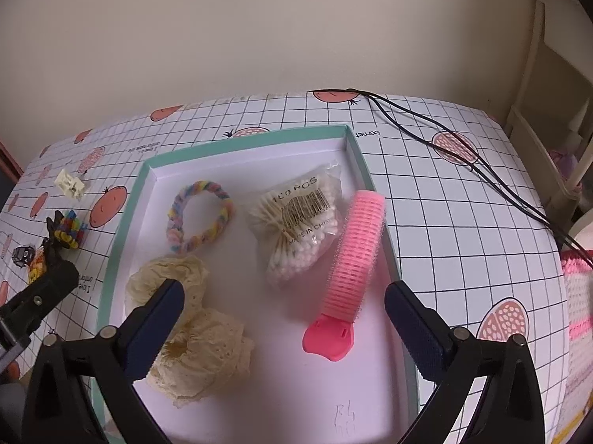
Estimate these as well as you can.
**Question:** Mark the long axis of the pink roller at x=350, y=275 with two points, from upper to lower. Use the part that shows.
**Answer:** x=371, y=191 and x=321, y=357

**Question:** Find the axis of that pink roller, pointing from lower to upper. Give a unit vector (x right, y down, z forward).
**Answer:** x=0.32, y=-0.90, z=0.29

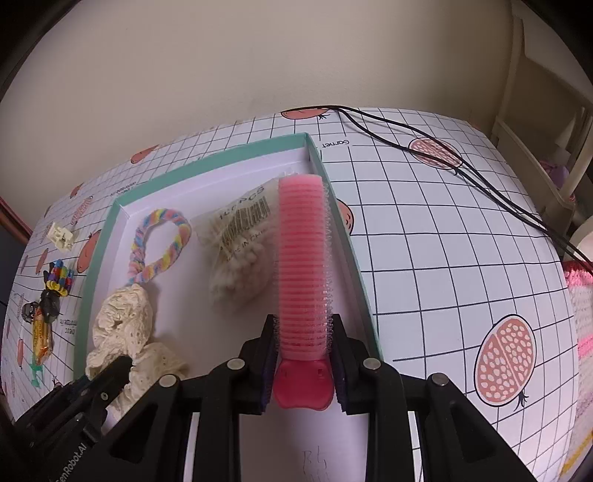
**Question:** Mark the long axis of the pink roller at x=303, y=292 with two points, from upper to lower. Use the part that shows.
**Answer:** x=301, y=174 and x=304, y=410

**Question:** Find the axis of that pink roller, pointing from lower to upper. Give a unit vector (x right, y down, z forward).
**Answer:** x=-0.01, y=-0.98, z=0.18

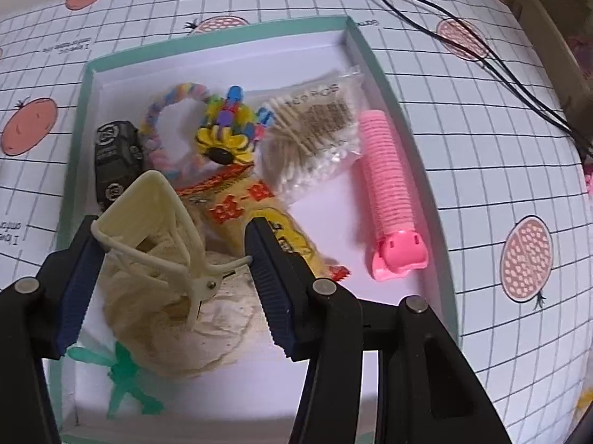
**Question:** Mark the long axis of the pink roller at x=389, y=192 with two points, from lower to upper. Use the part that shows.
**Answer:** x=401, y=277 and x=368, y=109

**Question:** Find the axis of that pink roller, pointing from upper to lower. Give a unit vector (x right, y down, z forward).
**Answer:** x=0.08, y=0.95, z=-0.30

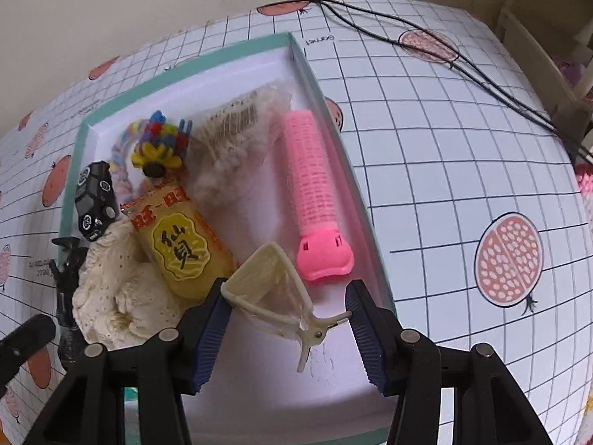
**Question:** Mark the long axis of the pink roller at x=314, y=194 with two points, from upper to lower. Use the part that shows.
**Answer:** x=297, y=110 and x=328, y=278

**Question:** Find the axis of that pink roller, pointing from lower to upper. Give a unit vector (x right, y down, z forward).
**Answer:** x=-0.13, y=-0.93, z=0.36

